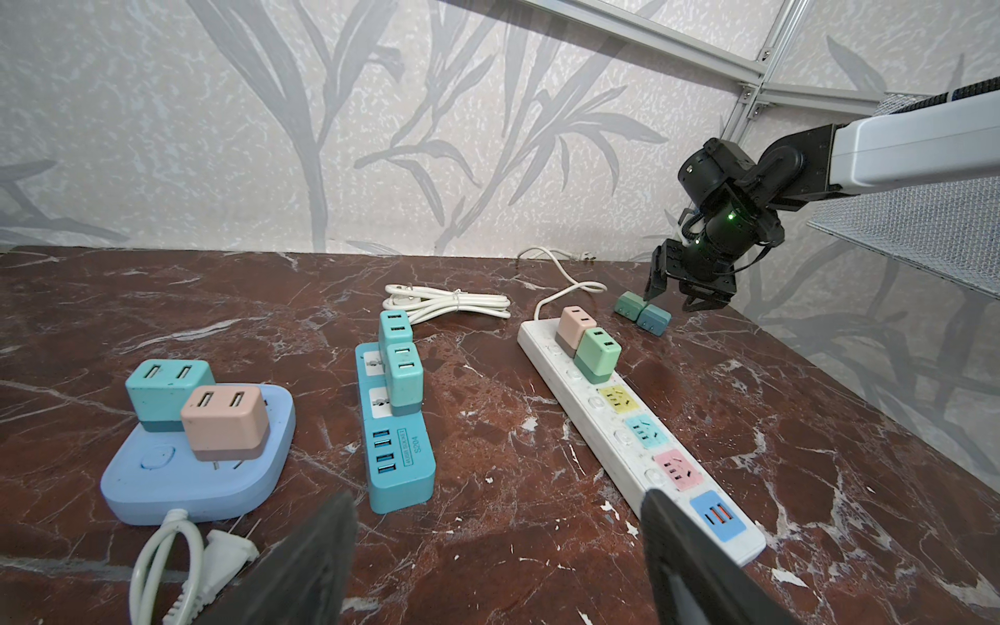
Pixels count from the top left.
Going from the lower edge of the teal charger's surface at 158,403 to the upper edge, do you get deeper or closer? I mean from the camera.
Closer.
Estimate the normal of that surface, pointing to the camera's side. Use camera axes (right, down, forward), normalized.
[0.16, 0.54, -0.83]
